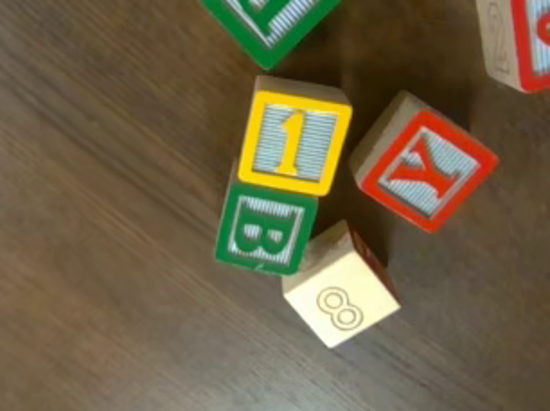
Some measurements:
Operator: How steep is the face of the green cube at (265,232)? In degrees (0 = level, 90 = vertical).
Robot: 2 degrees
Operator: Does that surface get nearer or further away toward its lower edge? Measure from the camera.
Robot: Further away
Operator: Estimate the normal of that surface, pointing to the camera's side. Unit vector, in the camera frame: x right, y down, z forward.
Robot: (-0.03, 0.36, -0.93)
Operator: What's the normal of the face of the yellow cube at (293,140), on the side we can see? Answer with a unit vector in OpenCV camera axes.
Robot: (0.03, 0.34, -0.94)
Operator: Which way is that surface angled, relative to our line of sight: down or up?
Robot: Down
